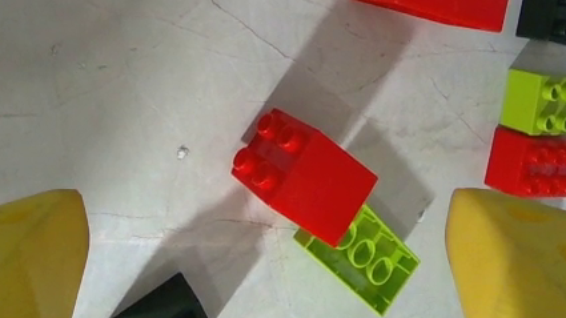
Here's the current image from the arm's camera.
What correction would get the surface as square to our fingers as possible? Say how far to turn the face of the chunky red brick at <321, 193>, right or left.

turn it left by 28°

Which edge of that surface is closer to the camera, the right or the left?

the left edge

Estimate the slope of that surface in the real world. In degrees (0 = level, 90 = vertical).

2°

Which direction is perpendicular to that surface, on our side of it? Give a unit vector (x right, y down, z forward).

(0.48, 0.32, -0.82)

